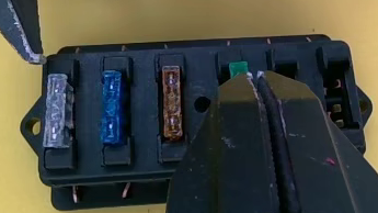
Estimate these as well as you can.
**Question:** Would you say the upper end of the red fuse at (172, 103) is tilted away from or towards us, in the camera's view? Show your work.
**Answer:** Ends: upper (170, 66); lower (173, 141)
Axis, lower to upper (right, down, forward): x=-0.05, y=-0.98, z=0.18
Result: away from us

